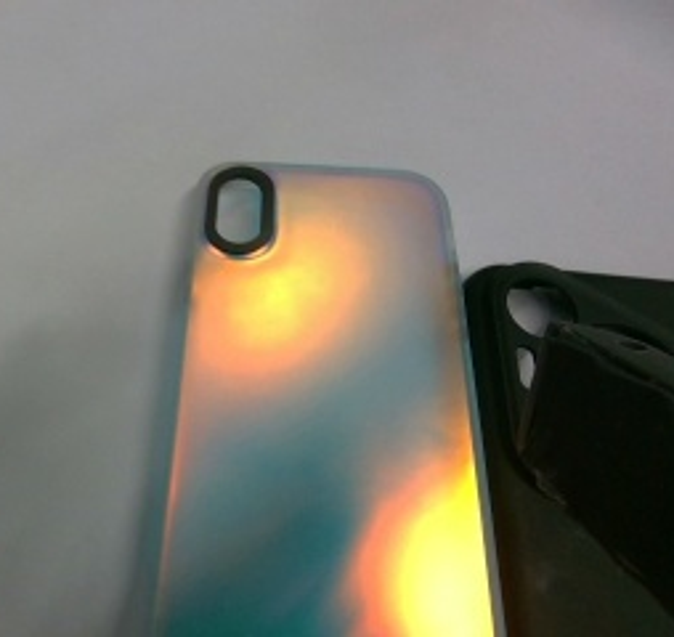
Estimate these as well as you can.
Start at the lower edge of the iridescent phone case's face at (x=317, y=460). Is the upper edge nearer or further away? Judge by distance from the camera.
further away
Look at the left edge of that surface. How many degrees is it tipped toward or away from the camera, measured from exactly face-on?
toward the camera by 8 degrees
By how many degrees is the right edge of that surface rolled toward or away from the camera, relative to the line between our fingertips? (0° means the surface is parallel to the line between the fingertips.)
toward the camera by 3 degrees
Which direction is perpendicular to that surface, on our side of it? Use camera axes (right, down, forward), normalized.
x=0.16, y=-0.48, z=-0.86
